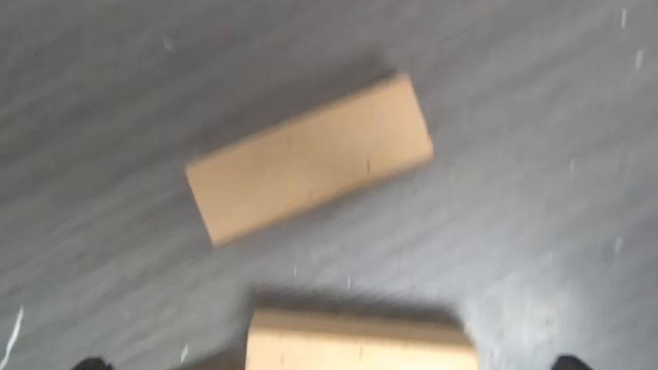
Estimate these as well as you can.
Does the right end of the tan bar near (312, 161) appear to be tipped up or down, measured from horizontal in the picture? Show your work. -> Ends: right (423, 114); left (199, 209)
Result: up
